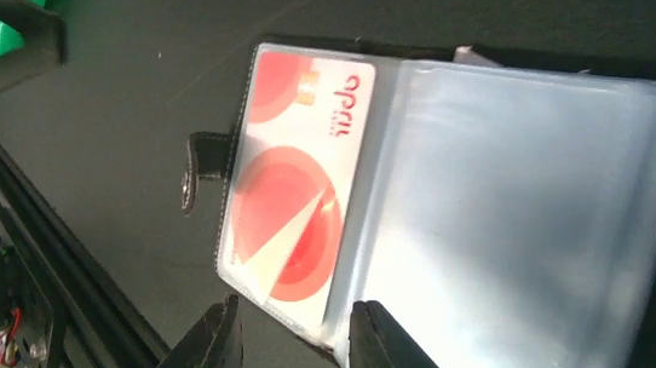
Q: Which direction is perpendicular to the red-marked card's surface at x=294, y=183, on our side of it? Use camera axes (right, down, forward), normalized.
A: (-0.65, 0.00, -0.76)
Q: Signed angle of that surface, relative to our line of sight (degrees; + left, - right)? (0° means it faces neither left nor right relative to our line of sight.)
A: 45
